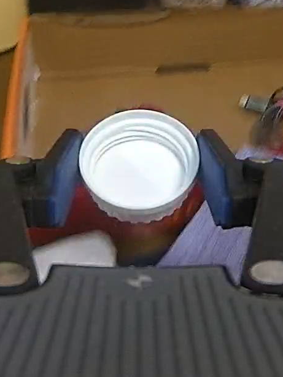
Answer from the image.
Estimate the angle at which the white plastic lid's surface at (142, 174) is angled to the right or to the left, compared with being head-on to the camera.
2° right
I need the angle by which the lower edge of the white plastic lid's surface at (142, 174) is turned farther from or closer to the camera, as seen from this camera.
22° closer
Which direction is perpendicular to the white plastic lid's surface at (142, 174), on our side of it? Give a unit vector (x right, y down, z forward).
x=0.03, y=-0.35, z=-0.94
